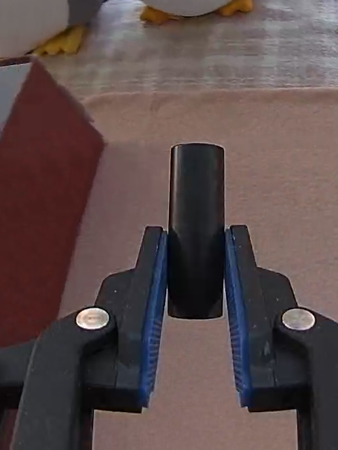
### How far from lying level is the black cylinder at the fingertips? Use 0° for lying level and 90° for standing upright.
13 deg

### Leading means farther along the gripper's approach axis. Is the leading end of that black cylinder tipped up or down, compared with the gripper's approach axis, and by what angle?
55 deg up

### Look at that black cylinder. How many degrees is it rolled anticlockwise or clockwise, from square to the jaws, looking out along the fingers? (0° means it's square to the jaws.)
0 deg

